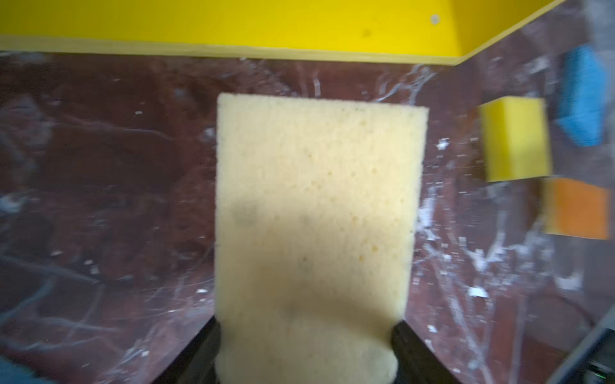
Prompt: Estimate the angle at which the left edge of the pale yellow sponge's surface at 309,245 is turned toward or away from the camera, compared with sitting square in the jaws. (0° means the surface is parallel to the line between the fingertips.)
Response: 2° away

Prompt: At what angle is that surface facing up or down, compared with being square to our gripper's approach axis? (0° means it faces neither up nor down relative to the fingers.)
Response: 23° up

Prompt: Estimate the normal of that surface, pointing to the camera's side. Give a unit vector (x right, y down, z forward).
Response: x=-0.02, y=0.07, z=-1.00

